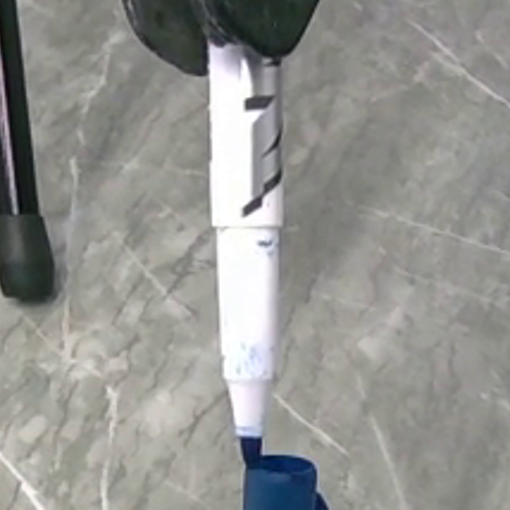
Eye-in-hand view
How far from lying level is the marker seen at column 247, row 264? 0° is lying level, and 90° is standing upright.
49°
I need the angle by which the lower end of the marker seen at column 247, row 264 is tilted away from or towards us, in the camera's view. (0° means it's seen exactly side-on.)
5° away from us
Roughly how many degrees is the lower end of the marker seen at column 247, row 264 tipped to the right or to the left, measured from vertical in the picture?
1° to the right
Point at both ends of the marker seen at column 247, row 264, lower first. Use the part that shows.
column 249, row 463 and column 244, row 44
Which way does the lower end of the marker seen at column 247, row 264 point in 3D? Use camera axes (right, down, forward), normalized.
[0.00, 1.00, 0.07]
